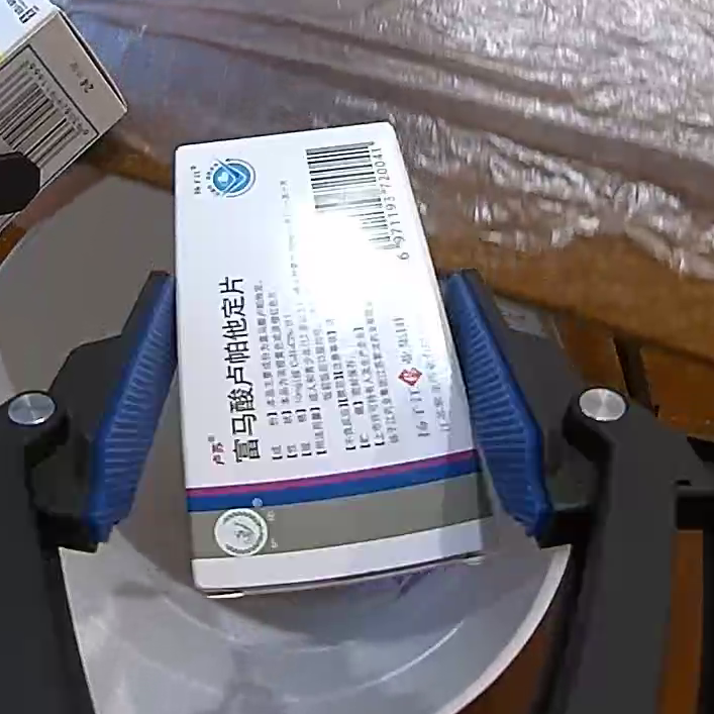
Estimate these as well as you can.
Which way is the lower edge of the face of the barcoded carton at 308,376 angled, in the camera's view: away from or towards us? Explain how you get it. Normal (right, down, forward): [0.04, -0.31, -0.95]
Result: Towards.
